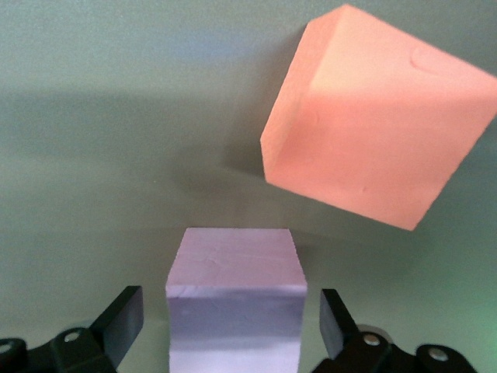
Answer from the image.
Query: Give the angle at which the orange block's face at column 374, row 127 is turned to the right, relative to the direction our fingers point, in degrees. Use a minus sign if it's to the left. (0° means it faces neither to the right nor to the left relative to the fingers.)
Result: 1
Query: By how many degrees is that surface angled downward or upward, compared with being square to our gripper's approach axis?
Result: Downward by 20 degrees.
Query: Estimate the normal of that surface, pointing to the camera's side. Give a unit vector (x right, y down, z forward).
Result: [0.01, 0.41, -0.91]
